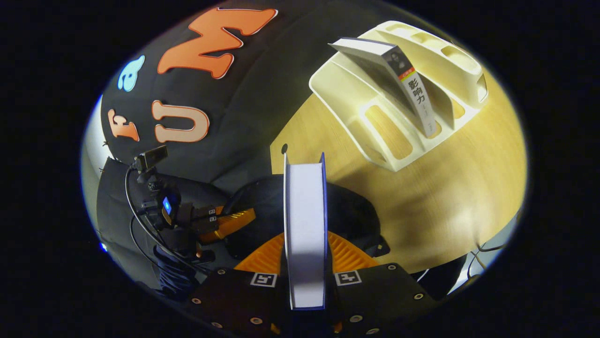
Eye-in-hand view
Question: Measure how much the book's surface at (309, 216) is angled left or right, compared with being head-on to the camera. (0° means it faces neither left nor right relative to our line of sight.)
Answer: 6° right

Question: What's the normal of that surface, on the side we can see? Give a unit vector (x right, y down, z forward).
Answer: (0.05, -0.33, -0.94)

